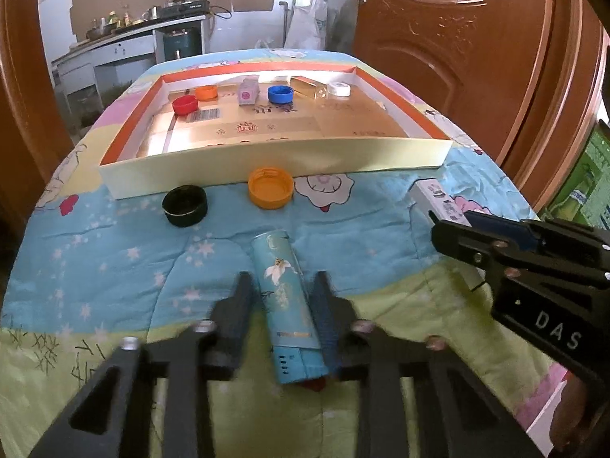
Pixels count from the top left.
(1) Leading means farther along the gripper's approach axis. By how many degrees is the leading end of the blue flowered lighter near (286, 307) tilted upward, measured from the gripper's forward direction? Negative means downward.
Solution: 32
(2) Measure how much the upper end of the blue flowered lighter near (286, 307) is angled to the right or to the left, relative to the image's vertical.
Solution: 12 degrees left.
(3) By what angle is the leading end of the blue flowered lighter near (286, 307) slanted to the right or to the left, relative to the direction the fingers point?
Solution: 12 degrees left.
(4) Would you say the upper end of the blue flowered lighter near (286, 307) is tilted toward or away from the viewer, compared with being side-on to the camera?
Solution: Away.
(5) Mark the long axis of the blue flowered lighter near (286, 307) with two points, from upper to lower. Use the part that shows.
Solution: (270, 230) and (303, 382)
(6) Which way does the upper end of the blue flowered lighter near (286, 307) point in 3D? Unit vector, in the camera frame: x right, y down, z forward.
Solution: [-0.24, -0.76, 0.61]
